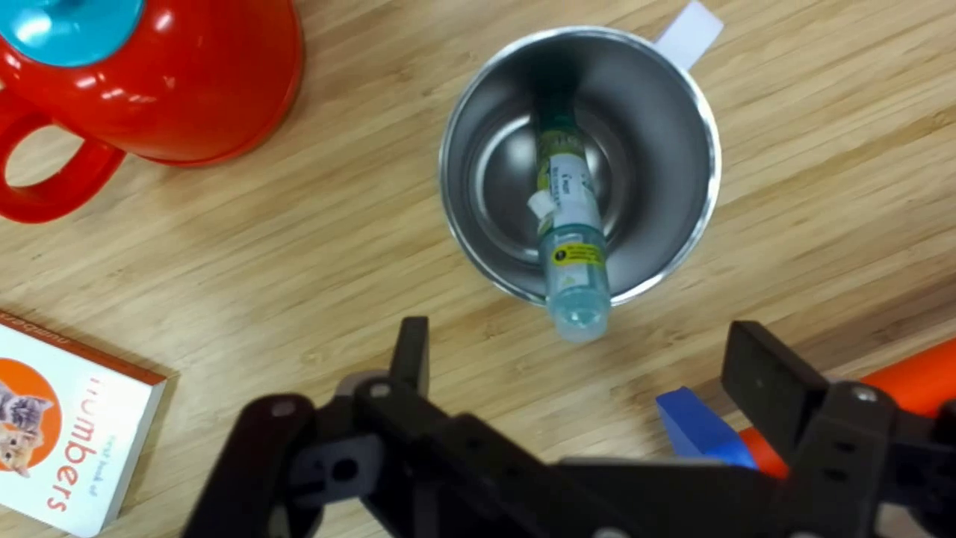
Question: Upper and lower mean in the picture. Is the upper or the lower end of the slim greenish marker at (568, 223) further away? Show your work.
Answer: Ends: lower (581, 342); upper (554, 99)
Axis, upper to lower (right, down, forward): [-0.05, 0.70, -0.71]
Result: upper

